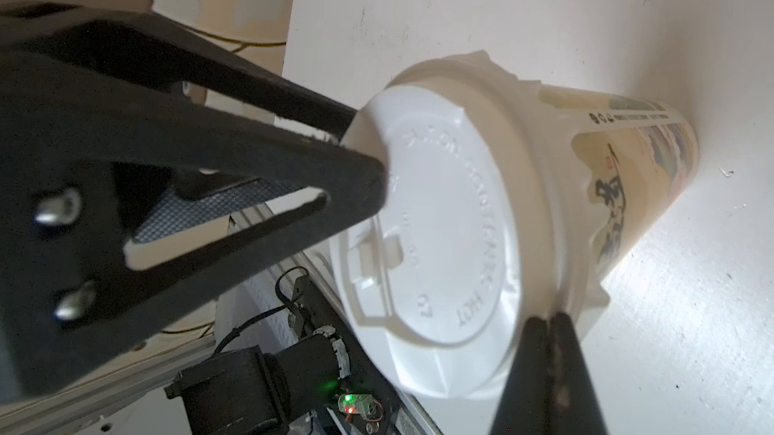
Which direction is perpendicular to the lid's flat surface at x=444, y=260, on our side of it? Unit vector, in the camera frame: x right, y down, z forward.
(-0.76, 0.21, -0.62)
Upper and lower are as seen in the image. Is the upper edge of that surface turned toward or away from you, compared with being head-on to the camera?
Toward me
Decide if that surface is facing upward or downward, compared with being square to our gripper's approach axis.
Upward
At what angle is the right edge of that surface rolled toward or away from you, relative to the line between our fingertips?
29 degrees toward me
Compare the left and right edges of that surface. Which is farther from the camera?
The left edge
